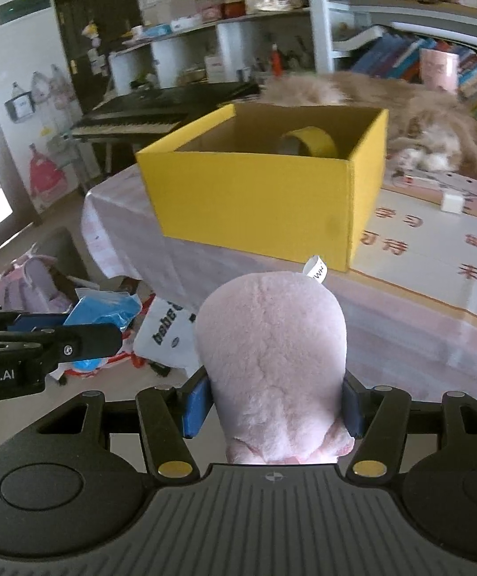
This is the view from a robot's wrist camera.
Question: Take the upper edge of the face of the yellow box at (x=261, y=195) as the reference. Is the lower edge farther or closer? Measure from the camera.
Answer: Farther

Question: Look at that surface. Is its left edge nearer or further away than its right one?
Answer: Further away

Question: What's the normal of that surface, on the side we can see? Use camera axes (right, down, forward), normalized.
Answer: (-0.47, 0.68, -0.57)

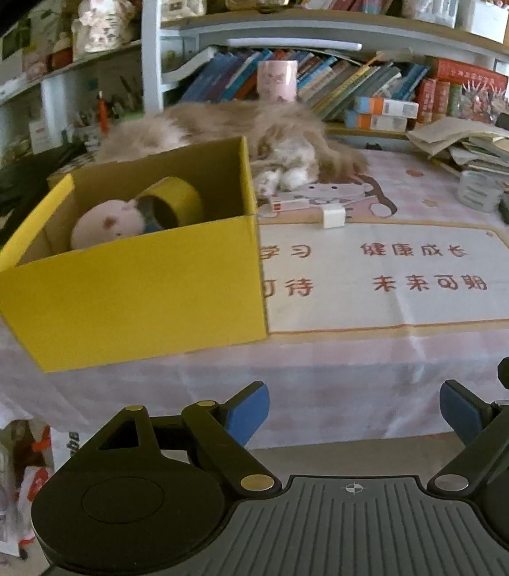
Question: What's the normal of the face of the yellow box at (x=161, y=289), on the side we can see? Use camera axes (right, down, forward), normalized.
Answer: (0.11, 0.66, -0.75)

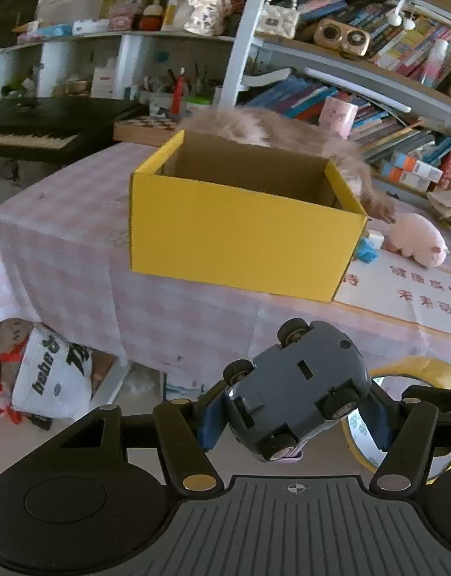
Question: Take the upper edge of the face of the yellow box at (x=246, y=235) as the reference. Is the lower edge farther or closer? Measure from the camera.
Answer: Farther

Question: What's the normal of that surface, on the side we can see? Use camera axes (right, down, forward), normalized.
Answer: (-0.08, 0.63, -0.77)

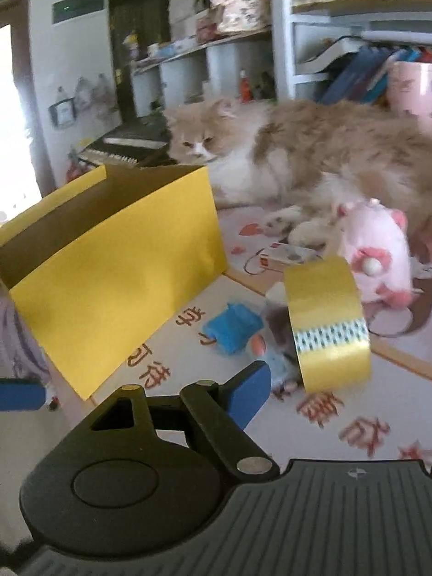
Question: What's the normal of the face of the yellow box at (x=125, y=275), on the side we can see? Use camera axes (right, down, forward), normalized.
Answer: (0.70, 0.26, -0.67)

